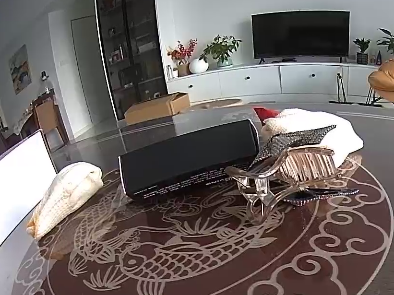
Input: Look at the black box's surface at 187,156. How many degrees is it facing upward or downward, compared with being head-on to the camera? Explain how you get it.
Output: Normal (right, down, forward): (-0.09, -0.40, -0.91)
Result: 22 deg up
